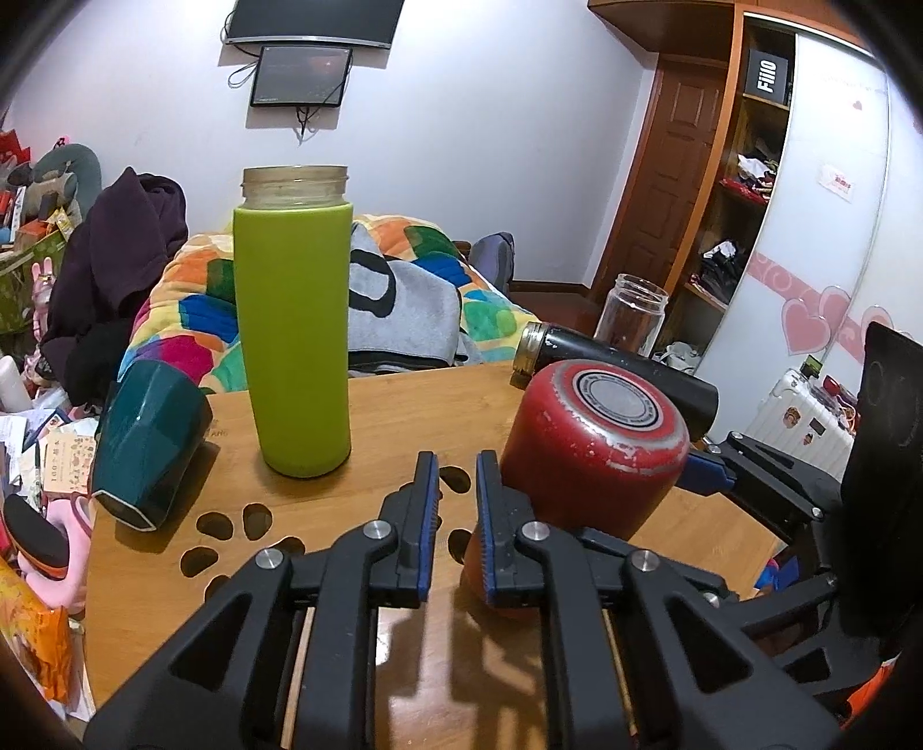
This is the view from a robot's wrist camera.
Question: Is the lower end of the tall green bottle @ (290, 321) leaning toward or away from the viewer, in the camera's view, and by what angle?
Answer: away by 29 degrees

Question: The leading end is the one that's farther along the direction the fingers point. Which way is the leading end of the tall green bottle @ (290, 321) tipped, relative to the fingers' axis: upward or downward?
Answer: down

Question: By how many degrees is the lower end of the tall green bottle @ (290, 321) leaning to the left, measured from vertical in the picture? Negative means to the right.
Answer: -4

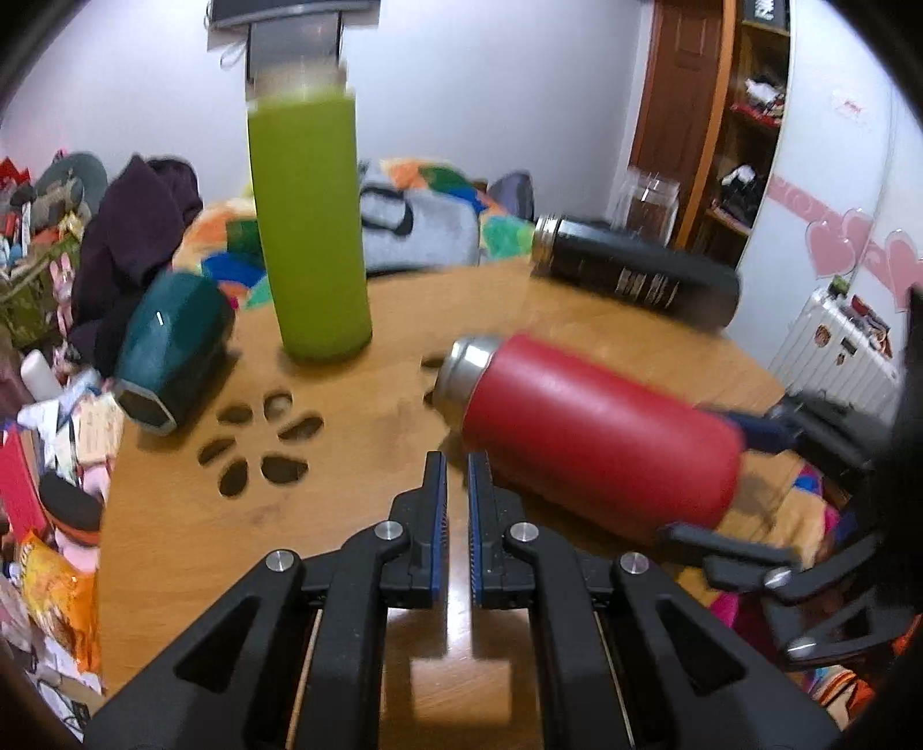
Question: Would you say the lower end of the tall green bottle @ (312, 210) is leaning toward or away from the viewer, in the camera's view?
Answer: away

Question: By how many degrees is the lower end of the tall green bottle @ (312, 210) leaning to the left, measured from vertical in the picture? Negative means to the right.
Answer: -5

